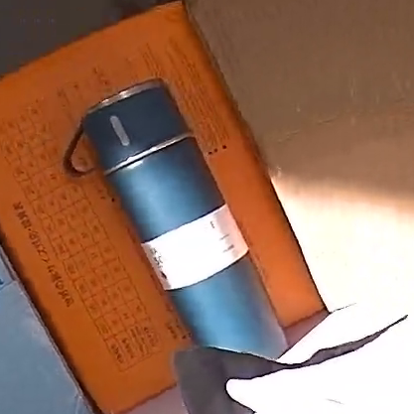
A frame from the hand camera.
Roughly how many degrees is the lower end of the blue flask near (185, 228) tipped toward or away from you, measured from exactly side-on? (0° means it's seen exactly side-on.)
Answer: away by 7°
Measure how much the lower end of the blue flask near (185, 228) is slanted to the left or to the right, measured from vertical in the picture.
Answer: right by 27°
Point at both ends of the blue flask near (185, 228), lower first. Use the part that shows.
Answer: (255, 366) and (115, 93)
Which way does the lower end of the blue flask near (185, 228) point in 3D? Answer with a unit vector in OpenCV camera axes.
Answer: x=0.43, y=0.89, z=0.11
